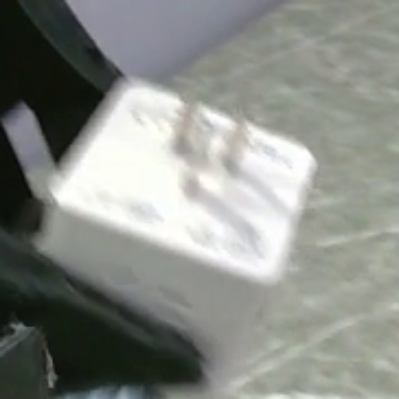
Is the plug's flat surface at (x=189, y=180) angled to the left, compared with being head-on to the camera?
No

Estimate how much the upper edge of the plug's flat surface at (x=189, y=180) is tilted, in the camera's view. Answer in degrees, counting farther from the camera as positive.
49

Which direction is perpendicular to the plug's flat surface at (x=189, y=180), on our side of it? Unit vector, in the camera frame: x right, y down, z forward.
[0.21, -0.73, -0.65]

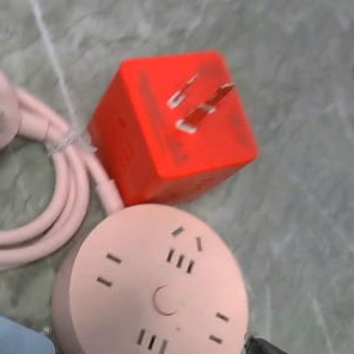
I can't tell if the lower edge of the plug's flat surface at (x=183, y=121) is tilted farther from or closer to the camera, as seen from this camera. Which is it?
Closer to the camera

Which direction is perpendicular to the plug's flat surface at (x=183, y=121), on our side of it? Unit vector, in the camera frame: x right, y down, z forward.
[0.44, -0.38, -0.81]

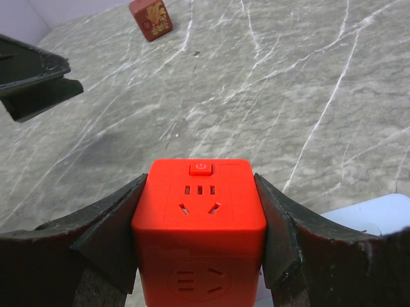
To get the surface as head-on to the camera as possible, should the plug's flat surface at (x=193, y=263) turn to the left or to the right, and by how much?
Turn it to the right by 3 degrees

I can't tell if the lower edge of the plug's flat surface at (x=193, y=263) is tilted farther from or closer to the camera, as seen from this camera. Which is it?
Farther from the camera

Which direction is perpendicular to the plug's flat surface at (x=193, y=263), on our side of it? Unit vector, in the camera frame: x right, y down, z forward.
[0.00, 0.37, -0.93]

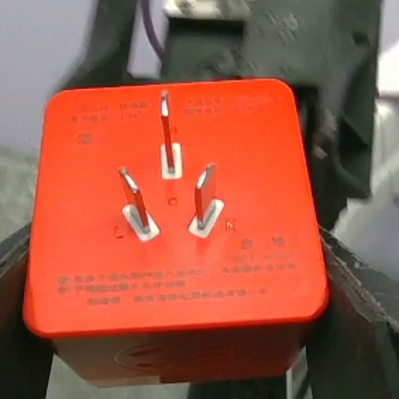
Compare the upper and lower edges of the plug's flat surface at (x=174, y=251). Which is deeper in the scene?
The upper edge

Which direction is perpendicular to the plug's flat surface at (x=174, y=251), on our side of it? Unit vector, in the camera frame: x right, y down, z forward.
[-0.03, -0.45, -0.89]

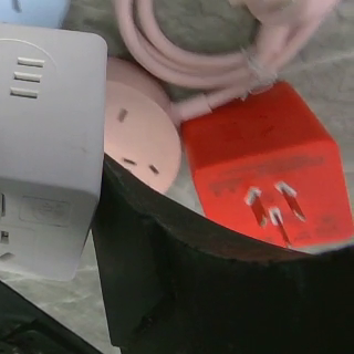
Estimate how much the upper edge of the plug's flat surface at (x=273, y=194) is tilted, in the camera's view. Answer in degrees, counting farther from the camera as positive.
-40

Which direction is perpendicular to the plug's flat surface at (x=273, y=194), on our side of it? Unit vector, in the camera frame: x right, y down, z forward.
[0.11, 0.60, -0.79]

